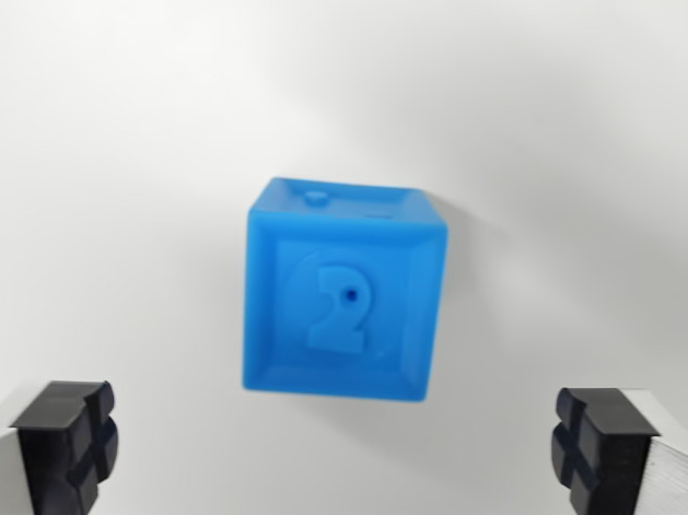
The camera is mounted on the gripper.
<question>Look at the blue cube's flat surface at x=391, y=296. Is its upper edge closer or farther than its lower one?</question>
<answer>closer</answer>
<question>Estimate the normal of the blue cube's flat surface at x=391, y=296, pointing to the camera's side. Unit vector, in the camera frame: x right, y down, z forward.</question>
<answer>[-0.03, 0.21, -0.98]</answer>
